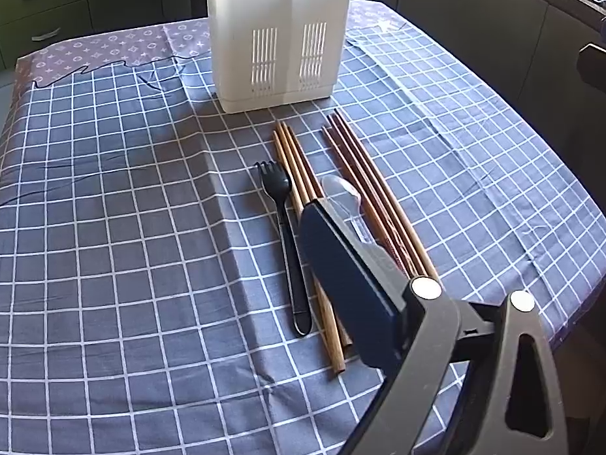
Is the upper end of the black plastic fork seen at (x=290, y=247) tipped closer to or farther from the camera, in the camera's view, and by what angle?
29 degrees farther from the camera

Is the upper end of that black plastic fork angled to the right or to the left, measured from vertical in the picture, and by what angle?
11 degrees to the left

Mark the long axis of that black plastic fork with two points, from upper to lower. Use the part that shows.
(x=270, y=158) and (x=304, y=335)

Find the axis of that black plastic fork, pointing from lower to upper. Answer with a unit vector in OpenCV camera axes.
[-0.22, -0.84, 0.50]

